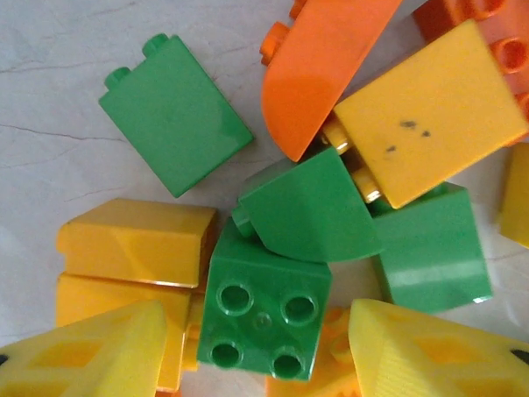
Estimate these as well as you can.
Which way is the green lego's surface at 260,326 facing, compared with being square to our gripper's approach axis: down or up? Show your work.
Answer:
Normal (right, down, forward): (0.01, 0.14, -0.99)
Fingers: (-0.03, -0.47, 0.88)
Result: Up
